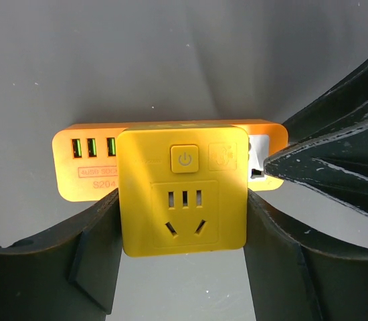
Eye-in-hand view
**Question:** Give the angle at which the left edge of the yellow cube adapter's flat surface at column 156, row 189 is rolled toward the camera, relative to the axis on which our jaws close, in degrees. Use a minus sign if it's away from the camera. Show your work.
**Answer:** Normal (right, down, forward): (0.11, 0.17, -0.98)
Line between the fingertips: (1.00, 0.00, -0.01)
Result: 7

